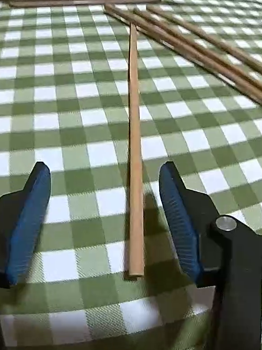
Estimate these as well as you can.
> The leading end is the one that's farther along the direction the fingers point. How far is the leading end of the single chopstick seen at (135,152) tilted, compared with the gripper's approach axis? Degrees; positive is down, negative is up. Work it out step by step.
Ends: upper (131,24); lower (135,279)
Axis, lower to upper (right, down, forward): (0.00, -0.81, 0.58)
Fingers: (-0.09, -0.51, 0.86)
Result: -24
